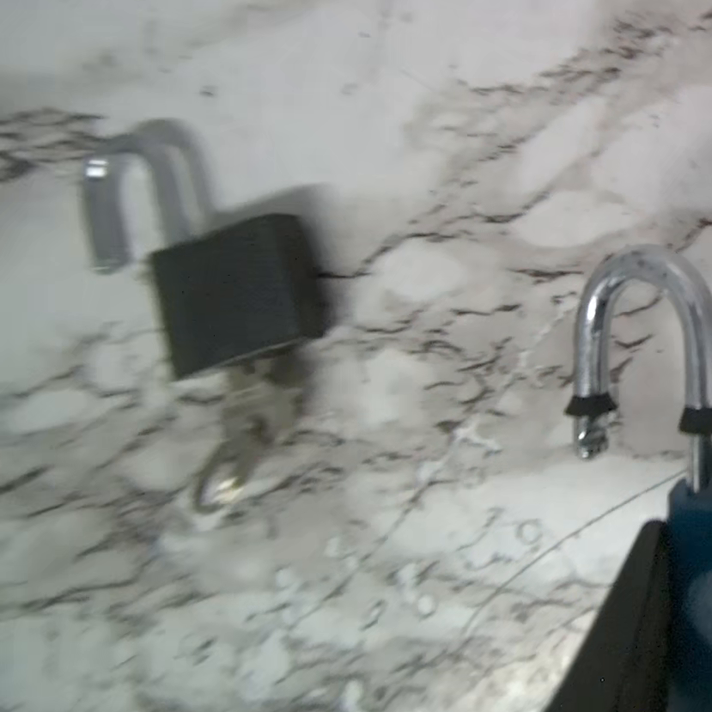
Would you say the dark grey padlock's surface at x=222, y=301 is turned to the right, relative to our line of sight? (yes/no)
No
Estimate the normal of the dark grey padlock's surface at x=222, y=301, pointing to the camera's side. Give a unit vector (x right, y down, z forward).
x=-0.65, y=0.11, z=-0.75
